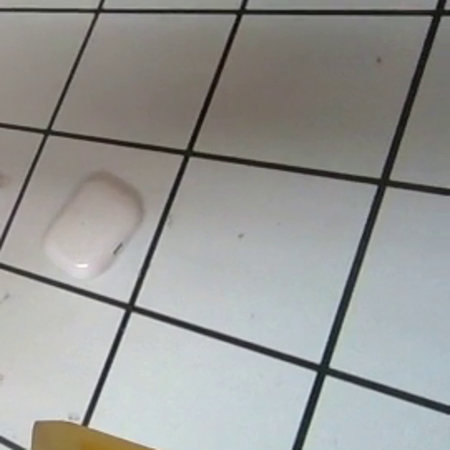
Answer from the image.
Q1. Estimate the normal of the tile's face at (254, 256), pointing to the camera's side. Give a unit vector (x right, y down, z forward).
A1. (-0.20, -0.37, -0.91)

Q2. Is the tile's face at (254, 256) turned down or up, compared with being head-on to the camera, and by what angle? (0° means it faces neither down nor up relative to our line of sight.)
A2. Up by 20°.

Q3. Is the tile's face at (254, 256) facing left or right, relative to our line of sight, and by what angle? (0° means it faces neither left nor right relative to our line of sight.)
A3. Left by 10°.

